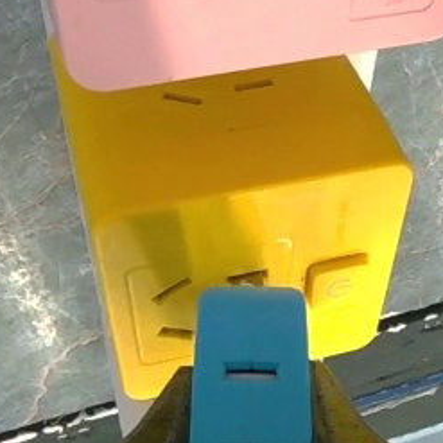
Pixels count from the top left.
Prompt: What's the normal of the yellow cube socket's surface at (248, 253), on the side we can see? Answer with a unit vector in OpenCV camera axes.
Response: [0.25, 0.67, -0.70]

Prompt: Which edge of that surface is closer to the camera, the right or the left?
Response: Left.

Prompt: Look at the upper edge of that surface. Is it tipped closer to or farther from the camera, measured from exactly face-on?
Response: Closer.

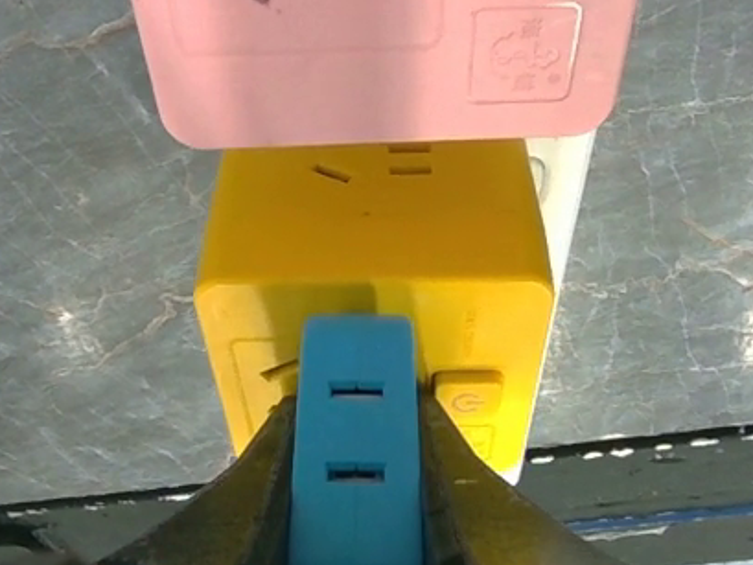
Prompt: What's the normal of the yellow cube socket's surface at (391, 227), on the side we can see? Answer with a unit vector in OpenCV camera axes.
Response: [0.00, -0.58, -0.82]

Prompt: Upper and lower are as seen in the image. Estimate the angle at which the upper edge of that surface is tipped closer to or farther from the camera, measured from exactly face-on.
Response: 39° farther.

